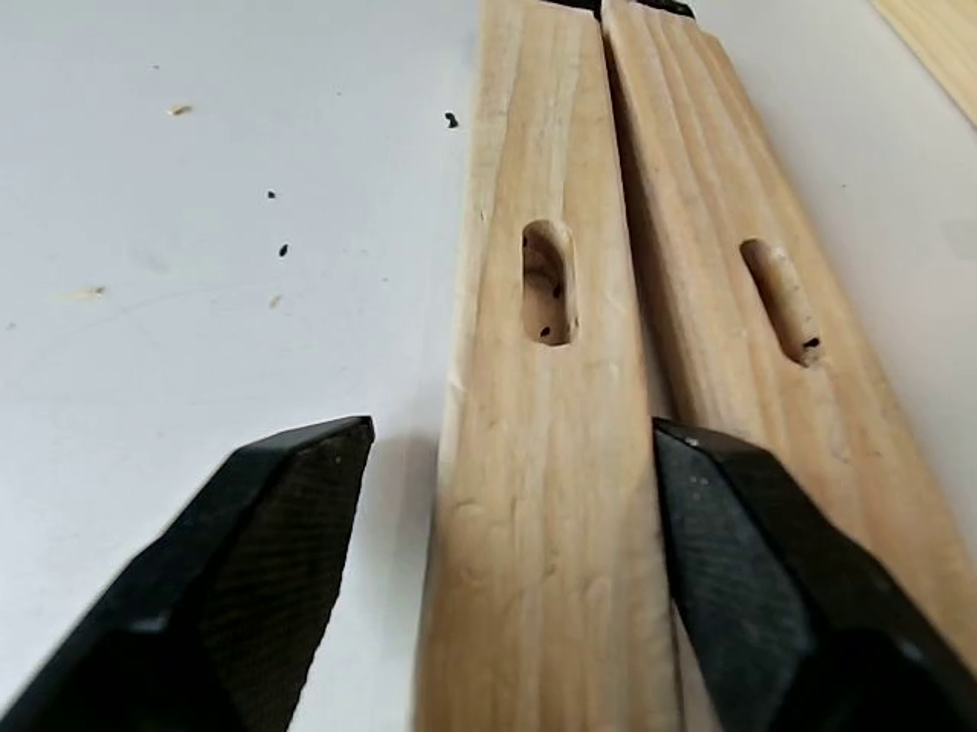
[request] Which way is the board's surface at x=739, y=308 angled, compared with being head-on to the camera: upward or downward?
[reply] Up.
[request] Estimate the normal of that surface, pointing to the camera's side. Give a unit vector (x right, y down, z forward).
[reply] [0.03, -0.49, -0.87]
